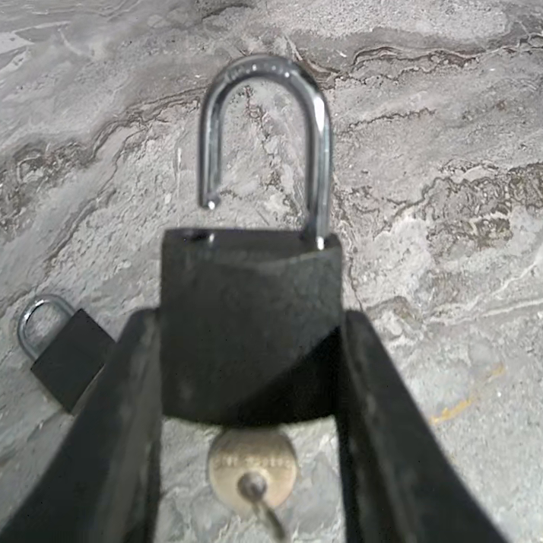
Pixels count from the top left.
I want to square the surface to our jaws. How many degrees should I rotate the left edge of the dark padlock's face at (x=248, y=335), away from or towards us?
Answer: Turn it towards us by 1°
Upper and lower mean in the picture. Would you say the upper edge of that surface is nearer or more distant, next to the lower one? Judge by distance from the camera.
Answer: Nearer
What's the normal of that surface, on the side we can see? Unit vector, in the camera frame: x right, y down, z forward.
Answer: [0.02, 0.37, -0.93]
